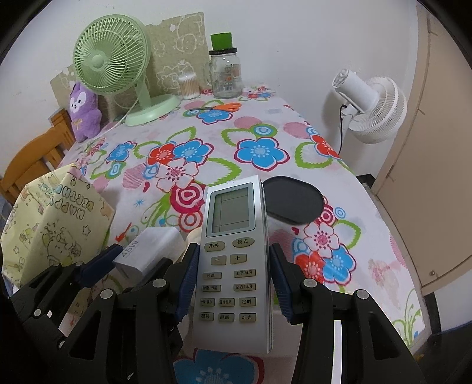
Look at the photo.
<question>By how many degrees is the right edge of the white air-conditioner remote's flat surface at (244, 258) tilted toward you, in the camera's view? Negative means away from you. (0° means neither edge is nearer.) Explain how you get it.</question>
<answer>Normal (right, down, forward): [-0.35, -0.62, -0.71]
Result: 19</answer>
